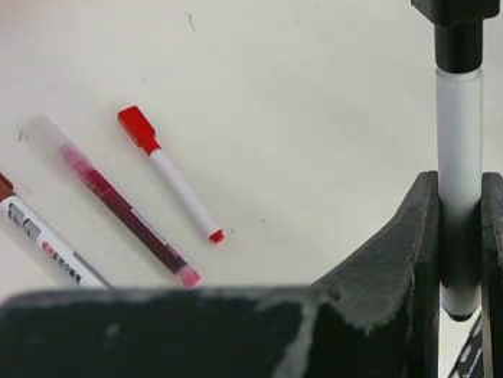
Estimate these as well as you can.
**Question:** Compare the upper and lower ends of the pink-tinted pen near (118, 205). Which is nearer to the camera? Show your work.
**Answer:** Ends: upper (33, 119); lower (196, 284)
Axis, lower to upper (right, down, forward): [-0.67, -0.70, 0.24]
Result: the lower end

